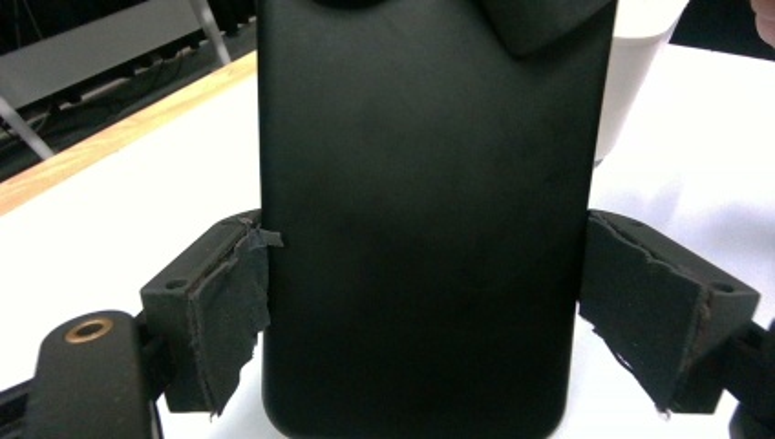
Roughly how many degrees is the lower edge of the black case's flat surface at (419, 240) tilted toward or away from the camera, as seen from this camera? away by 13°
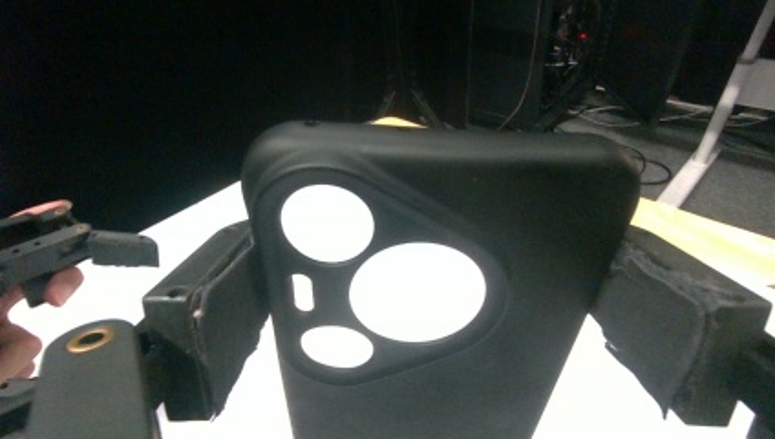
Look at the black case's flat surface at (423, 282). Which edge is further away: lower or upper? lower
